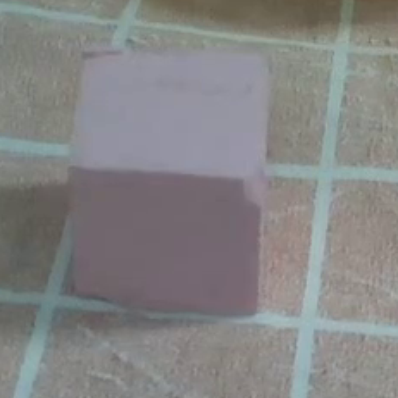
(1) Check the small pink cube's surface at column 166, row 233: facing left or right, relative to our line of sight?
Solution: Left
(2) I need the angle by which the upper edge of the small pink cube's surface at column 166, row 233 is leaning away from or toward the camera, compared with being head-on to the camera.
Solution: Toward by 45 degrees
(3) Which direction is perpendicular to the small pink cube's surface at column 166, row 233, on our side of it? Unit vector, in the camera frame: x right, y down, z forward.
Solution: x=-0.14, y=0.69, z=-0.71
